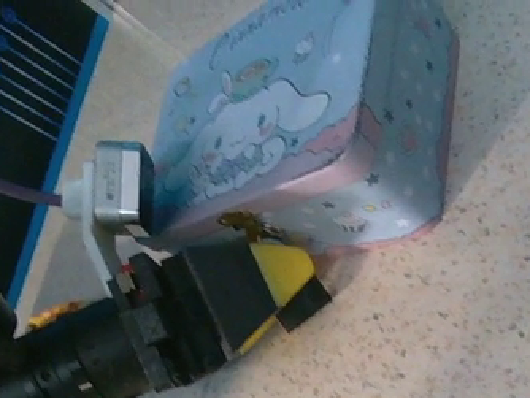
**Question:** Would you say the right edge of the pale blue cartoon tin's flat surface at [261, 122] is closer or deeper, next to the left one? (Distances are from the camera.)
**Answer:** closer

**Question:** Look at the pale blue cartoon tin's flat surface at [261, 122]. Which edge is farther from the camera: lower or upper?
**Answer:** upper

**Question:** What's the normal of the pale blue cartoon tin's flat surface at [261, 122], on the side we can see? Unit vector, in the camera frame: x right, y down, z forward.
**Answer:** [-0.71, -0.43, -0.55]

